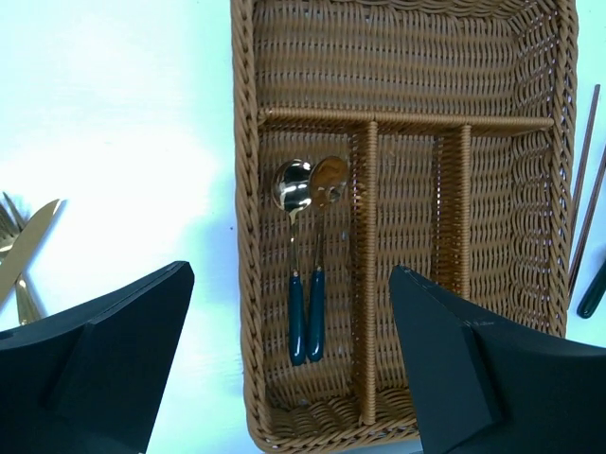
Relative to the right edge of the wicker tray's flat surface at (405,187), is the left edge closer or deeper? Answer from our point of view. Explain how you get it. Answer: Normal (right, down, forward): [0.20, 0.07, -0.98]
Result: Closer
